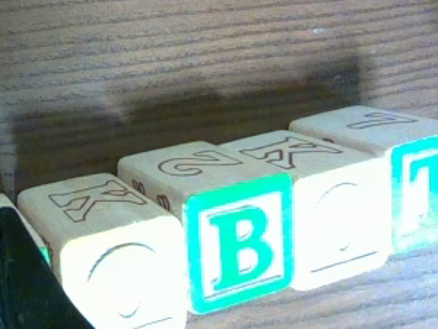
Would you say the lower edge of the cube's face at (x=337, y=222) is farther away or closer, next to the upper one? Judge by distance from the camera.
Farther away

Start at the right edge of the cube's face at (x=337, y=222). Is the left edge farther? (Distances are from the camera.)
Nope

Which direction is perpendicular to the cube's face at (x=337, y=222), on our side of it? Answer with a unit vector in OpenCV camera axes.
[0.64, 0.27, -0.72]

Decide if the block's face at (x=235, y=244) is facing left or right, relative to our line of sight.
Right

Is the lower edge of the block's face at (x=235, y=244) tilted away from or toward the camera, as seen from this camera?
Away

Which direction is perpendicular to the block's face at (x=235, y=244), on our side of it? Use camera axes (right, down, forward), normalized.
[0.63, 0.26, -0.74]

